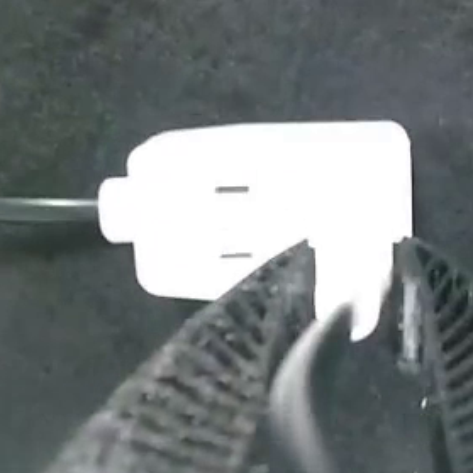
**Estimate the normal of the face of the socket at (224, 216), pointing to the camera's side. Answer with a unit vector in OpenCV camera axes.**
(-0.42, 0.20, -0.89)

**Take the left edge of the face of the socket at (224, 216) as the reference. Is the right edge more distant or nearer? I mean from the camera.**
Nearer

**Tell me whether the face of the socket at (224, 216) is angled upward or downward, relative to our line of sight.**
Downward

